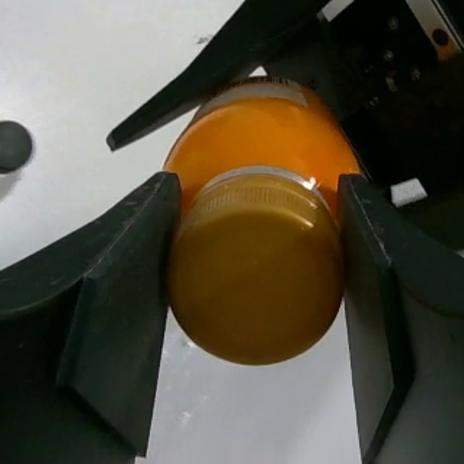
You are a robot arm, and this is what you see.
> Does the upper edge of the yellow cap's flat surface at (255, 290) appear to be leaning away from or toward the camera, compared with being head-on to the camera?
toward
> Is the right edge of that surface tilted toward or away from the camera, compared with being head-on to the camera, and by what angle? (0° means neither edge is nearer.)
toward by 5 deg
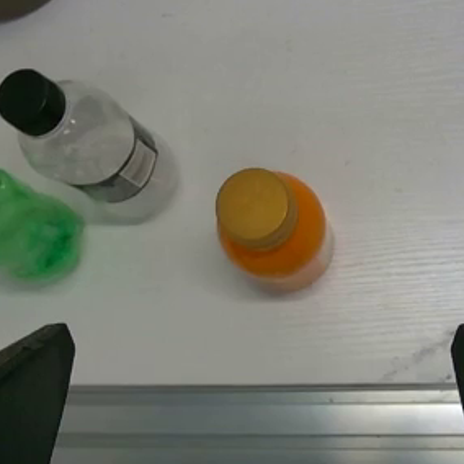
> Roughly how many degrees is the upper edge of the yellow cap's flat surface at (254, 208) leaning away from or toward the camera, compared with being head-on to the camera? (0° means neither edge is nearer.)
away by 12 deg
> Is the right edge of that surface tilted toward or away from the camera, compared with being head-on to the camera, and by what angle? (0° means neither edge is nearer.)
toward by 13 deg
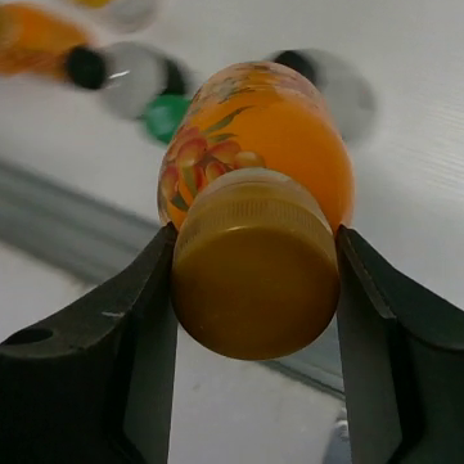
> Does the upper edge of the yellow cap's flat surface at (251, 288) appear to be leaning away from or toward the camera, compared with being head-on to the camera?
toward
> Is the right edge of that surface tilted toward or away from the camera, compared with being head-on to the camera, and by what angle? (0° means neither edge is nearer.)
0 deg
